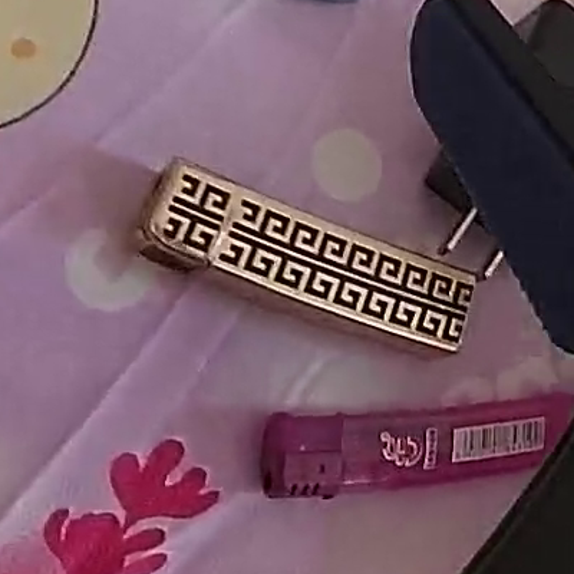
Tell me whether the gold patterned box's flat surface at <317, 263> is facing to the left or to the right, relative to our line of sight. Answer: to the right
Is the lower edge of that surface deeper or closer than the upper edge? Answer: closer
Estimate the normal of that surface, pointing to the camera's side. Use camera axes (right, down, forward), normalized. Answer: (0.40, -0.12, -0.91)
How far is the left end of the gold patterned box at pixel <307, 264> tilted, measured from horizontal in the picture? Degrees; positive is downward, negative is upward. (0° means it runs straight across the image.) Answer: -20
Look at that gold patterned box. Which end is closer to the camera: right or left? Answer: the left end
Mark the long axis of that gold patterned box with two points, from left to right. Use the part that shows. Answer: <146, 199> and <470, 318>
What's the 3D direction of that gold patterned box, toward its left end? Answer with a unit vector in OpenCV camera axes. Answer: (-0.87, -0.37, -0.34)
